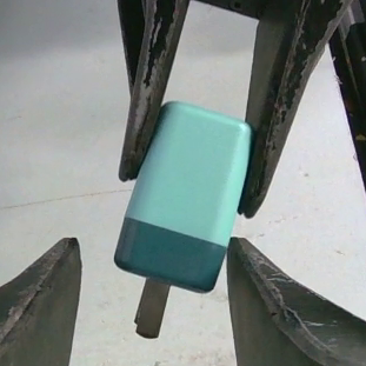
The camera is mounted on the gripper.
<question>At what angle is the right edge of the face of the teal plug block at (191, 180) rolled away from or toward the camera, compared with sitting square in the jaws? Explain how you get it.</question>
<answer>Normal (right, down, forward): (0.11, -0.17, -0.98)
Line between the fingertips: (1.00, 0.00, 0.05)
Result: 3 deg away</answer>
